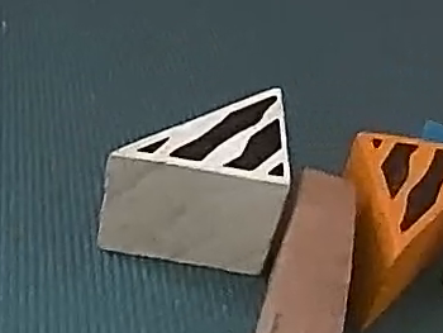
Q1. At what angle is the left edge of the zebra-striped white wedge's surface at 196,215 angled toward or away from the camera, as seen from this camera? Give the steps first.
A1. Normal (right, down, forward): x=-0.07, y=0.56, z=-0.82
Result: 7 deg away

